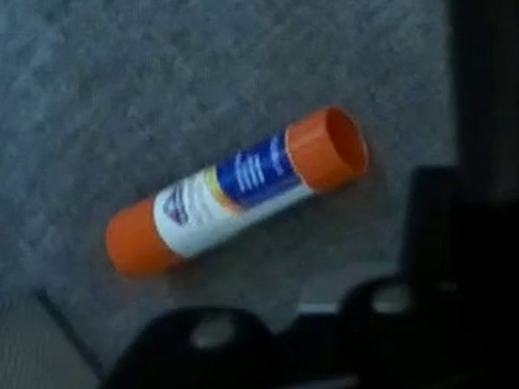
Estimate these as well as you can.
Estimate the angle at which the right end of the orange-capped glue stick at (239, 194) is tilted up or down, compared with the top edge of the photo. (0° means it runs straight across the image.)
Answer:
up by 28 degrees
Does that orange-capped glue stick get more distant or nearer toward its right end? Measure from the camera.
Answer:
nearer
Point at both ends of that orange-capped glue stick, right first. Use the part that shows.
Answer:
(359, 131) and (111, 261)
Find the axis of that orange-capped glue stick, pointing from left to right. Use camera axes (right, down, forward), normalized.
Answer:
(0.74, -0.39, -0.55)
